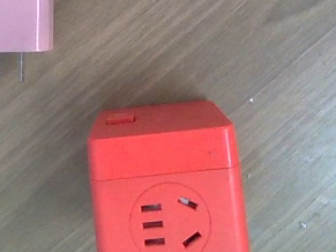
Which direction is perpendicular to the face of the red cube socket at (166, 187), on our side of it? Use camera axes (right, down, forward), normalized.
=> x=0.07, y=0.20, z=-0.98
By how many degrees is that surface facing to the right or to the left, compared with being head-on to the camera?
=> Right by 4°.
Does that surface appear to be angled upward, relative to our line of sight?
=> No.
